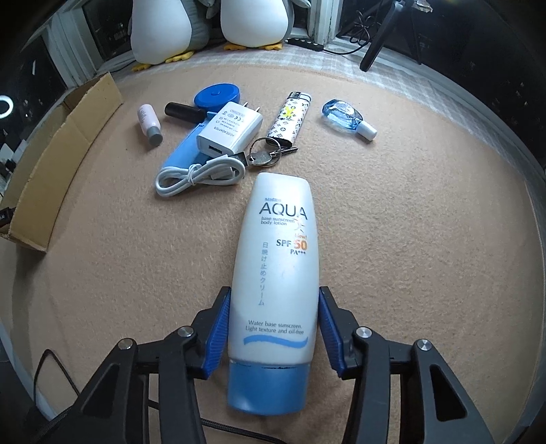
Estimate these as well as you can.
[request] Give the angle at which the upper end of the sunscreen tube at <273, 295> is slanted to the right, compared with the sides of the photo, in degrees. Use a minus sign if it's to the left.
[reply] 5
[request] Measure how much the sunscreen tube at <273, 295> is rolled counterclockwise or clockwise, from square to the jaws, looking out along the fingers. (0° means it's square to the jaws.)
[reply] 6 deg CW
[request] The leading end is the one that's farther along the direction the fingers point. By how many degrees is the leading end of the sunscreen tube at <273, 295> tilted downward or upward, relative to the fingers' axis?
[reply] 53 deg up
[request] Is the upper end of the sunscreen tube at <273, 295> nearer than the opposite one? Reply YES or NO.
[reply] NO
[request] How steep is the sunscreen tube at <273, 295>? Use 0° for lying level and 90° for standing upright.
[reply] 2 deg
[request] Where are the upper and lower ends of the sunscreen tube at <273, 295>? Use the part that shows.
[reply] <283, 173> and <262, 414>
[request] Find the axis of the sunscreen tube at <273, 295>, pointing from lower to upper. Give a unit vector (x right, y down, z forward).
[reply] (0.09, -0.89, 0.44)
